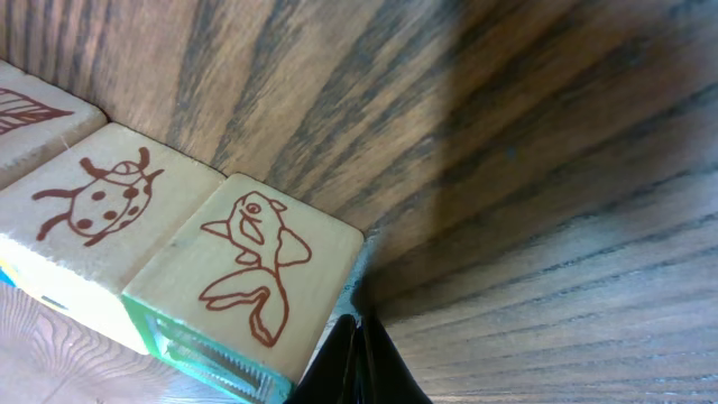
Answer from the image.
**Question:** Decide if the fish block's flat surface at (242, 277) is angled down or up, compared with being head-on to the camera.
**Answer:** up

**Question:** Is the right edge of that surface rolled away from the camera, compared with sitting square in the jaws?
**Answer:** yes

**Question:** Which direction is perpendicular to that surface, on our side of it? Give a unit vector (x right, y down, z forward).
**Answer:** [0.25, -0.53, -0.81]

